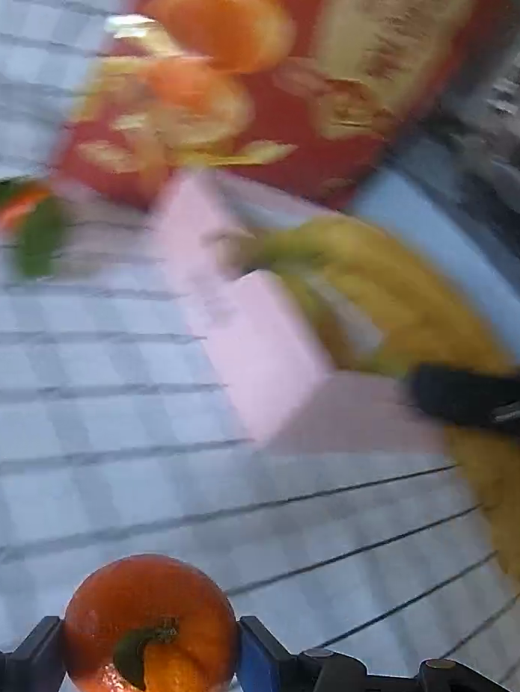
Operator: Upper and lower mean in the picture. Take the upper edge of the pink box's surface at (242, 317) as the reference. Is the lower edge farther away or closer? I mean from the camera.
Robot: closer
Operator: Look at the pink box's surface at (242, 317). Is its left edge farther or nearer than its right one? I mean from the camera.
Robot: farther
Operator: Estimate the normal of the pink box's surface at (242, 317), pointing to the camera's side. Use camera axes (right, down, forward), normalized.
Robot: x=-0.74, y=-0.10, z=-0.67
